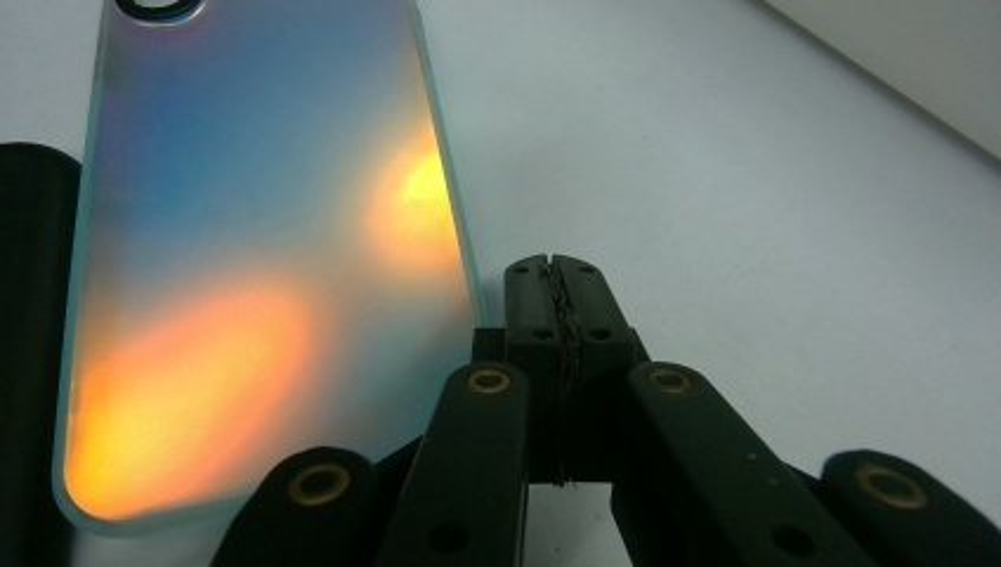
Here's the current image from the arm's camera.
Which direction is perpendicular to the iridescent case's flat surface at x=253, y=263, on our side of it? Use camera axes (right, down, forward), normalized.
x=0.13, y=-0.40, z=-0.91
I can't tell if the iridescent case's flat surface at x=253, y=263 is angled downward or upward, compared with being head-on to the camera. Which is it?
Up.
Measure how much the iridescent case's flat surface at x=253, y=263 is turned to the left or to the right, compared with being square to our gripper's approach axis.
Right by 10 degrees.
